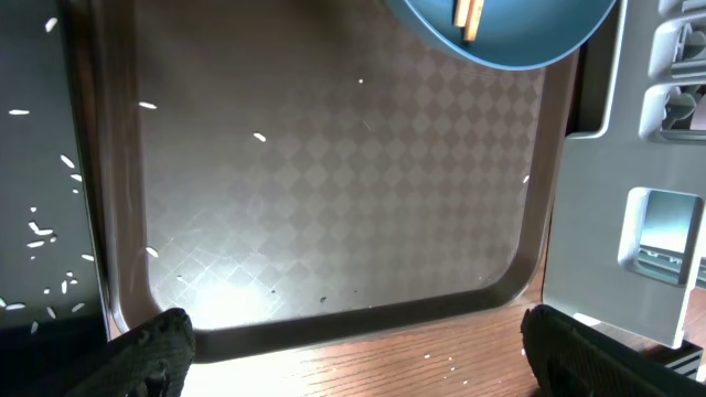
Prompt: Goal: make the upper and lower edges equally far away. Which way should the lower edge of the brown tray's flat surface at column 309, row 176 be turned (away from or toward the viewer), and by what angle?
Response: turn it 9° toward the viewer

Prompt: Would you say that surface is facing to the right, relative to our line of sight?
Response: yep

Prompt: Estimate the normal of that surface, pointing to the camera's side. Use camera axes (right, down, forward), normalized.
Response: [0.40, 0.21, -0.89]

